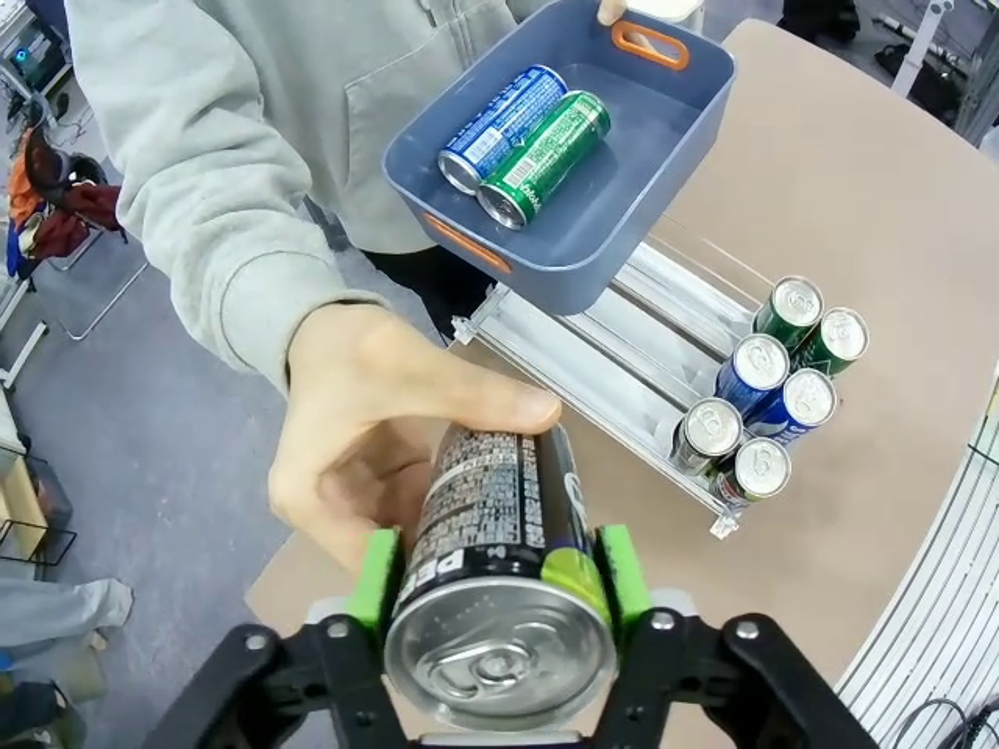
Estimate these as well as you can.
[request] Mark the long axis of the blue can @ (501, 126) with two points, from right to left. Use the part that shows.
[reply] (556, 73) and (447, 179)
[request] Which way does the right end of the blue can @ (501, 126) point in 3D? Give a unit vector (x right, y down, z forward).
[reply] x=0.62, y=-0.77, z=0.15
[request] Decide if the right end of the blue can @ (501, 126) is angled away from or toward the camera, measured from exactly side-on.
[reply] Away
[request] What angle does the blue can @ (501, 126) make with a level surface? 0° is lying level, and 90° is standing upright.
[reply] 0°
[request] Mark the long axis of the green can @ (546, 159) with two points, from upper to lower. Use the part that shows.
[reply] (600, 100) and (493, 218)
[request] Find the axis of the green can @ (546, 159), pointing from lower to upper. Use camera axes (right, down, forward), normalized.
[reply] x=0.60, y=-0.78, z=0.17
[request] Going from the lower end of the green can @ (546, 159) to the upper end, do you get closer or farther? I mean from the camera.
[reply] Farther
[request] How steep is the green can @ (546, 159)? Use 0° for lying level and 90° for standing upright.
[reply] 1°
